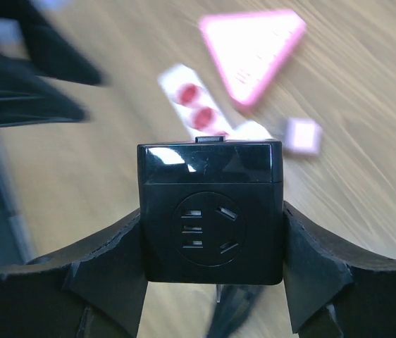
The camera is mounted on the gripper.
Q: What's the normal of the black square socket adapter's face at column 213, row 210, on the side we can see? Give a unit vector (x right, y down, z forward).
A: x=-0.19, y=0.08, z=-0.98
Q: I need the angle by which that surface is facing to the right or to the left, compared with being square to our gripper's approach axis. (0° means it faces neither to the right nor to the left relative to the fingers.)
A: to the left by 7 degrees
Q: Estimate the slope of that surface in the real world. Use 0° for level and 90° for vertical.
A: 21 degrees
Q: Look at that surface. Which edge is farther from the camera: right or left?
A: the left edge
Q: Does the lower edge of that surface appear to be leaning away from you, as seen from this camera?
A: yes
